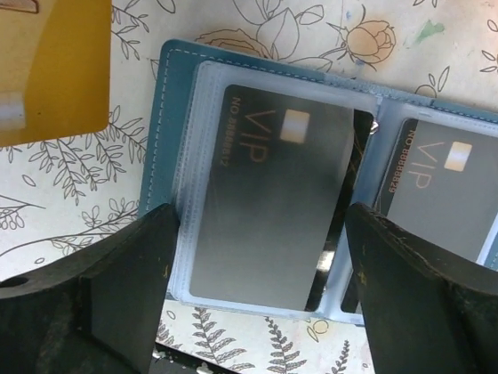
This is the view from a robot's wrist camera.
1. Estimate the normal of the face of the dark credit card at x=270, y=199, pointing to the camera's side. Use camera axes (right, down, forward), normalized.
x=0.07, y=0.34, z=-0.94
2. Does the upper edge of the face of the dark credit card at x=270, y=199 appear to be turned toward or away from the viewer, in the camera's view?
Toward
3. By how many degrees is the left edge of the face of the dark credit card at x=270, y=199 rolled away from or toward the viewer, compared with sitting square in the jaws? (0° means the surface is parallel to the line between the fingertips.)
7 deg toward
